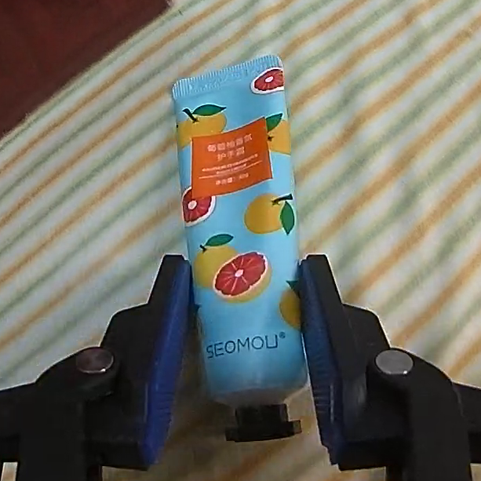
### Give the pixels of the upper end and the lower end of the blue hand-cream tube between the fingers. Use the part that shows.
column 223, row 59 and column 262, row 439

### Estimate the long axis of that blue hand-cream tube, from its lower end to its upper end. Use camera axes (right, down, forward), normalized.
x=-0.10, y=-0.96, z=0.26

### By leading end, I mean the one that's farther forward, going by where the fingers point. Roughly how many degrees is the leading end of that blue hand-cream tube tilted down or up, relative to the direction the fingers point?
49° up

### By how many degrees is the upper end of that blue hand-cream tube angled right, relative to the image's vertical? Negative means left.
-6

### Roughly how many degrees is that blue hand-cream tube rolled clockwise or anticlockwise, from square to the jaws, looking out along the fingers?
8° anticlockwise

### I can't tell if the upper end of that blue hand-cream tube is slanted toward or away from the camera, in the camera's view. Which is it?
away

